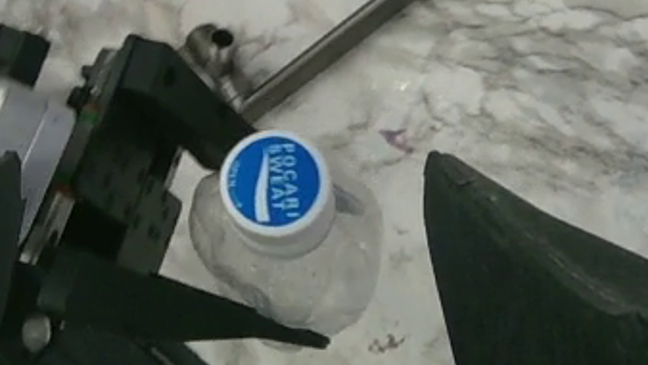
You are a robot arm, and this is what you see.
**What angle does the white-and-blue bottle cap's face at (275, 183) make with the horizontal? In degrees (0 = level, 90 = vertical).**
21°

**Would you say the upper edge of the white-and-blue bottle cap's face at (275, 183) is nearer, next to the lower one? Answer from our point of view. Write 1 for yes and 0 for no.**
0

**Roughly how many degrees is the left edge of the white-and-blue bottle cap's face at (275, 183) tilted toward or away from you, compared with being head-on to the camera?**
Away from me by 6°

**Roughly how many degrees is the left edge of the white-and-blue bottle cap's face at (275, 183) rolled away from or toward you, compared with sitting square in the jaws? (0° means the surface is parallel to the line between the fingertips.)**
Away from me by 7°

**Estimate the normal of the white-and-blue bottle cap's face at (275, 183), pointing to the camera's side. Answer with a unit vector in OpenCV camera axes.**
x=-0.04, y=-0.22, z=-0.98

